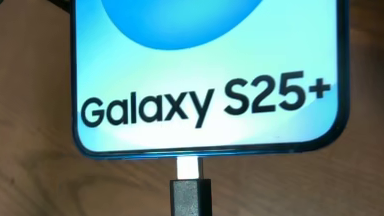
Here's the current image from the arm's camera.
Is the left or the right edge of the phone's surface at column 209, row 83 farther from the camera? Left
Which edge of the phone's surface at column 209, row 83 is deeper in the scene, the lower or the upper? Upper
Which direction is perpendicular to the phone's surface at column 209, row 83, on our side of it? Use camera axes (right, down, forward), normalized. [-0.28, -0.20, -0.94]
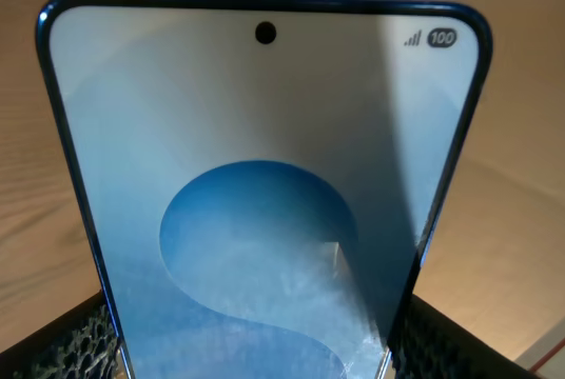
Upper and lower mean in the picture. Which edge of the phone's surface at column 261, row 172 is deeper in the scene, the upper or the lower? Lower
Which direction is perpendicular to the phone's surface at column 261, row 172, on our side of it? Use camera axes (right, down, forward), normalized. [0.04, 0.45, -0.89]
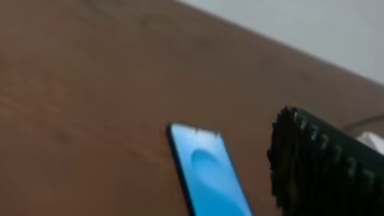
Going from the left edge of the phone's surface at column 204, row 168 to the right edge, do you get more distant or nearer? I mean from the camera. More distant
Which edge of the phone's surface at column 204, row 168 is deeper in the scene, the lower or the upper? Upper
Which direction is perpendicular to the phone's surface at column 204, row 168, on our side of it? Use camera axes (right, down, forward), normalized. [0.55, -0.60, -0.58]
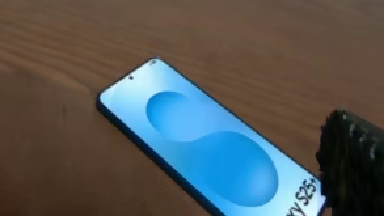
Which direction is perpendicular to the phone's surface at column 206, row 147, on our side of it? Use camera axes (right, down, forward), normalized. [0.30, -0.63, -0.72]
